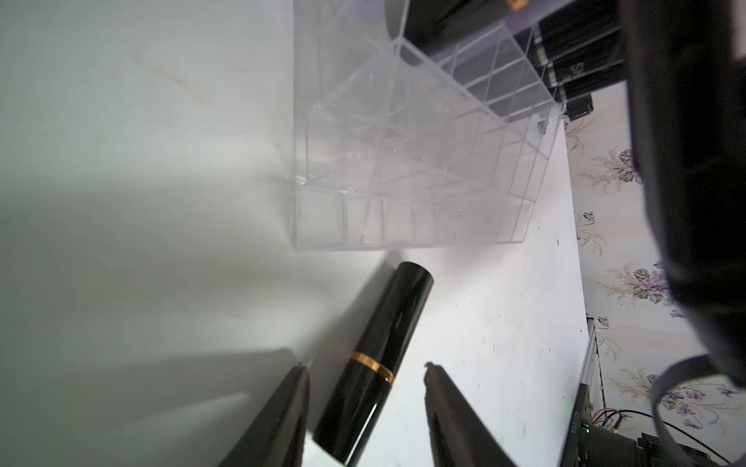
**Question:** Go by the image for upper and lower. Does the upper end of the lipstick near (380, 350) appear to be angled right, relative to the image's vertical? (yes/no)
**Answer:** yes

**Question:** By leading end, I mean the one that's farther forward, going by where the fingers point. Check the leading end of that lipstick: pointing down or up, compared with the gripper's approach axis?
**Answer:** up

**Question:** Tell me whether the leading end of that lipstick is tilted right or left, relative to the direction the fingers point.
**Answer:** right

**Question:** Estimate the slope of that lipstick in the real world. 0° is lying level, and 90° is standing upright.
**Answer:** 2°

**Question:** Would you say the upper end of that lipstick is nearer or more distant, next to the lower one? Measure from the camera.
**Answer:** more distant

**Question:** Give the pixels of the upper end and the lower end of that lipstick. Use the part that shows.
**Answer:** (418, 265) and (333, 456)

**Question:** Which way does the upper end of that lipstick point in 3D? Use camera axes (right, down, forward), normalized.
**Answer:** [0.46, -0.76, 0.46]

